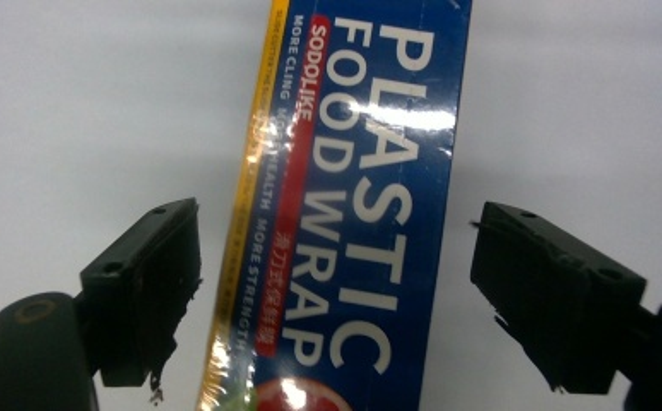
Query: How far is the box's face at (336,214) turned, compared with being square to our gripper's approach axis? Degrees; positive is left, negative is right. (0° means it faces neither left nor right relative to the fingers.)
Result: 5
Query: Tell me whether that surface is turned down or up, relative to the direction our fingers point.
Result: up
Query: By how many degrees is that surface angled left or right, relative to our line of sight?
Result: 1° right
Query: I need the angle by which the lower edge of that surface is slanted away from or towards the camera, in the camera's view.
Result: 5° towards the camera
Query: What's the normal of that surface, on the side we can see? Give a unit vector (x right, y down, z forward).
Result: [0.01, -0.11, -0.99]
